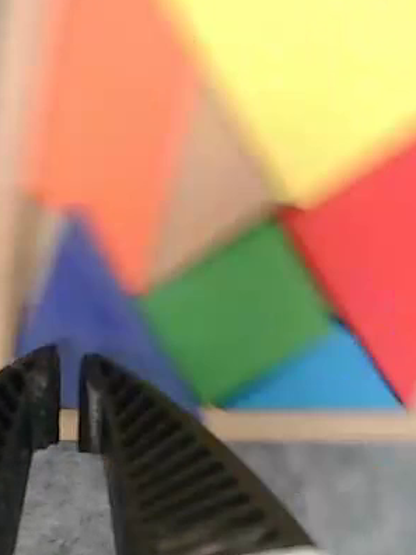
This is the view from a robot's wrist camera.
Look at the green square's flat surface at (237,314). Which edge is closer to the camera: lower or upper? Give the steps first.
Normal (right, down, forward): x=0.33, y=0.47, z=-0.82
Result: the upper edge

